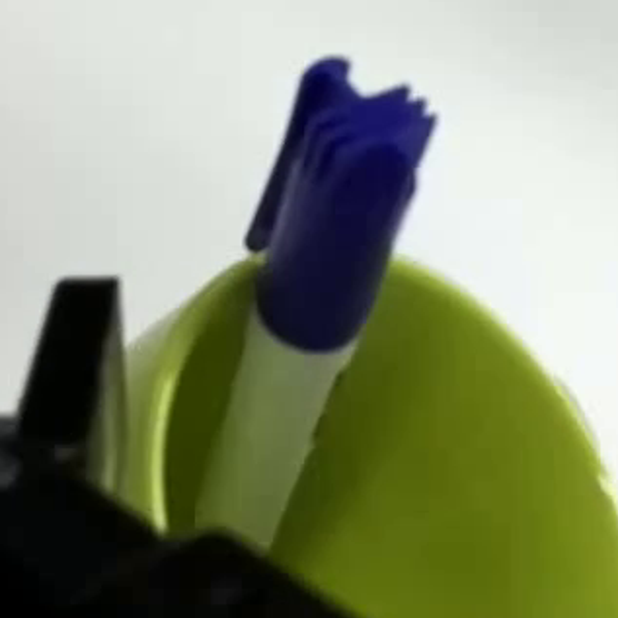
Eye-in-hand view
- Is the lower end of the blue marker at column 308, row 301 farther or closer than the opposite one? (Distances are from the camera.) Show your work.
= Ends: lower column 239, row 539; upper column 375, row 69
Axis, upper to lower (right, down, forward): x=-0.19, y=0.65, z=0.73
Result: Farther.
